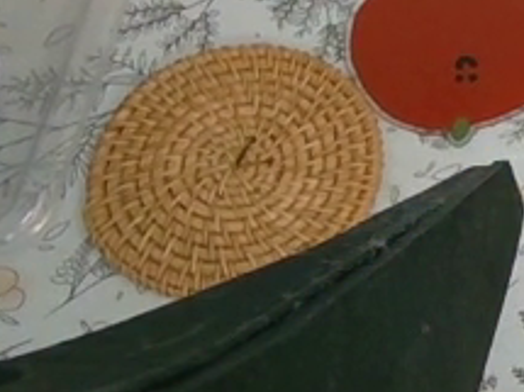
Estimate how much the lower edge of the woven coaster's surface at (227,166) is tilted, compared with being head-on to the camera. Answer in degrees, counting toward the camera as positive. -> 19
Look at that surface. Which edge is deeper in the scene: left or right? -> The left edge.
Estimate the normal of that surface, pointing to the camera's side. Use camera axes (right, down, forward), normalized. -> [-0.19, -0.29, -0.94]
